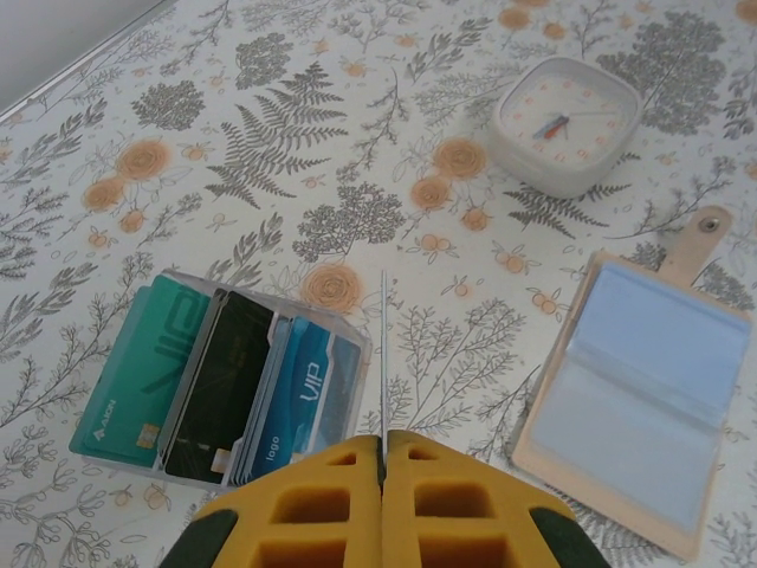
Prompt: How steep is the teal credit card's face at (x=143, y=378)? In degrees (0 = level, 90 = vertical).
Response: 44°

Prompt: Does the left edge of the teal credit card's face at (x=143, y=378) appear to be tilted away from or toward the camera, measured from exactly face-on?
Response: Toward

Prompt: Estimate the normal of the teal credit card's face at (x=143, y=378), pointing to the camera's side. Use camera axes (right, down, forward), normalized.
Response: x=0.67, y=-0.18, z=-0.72

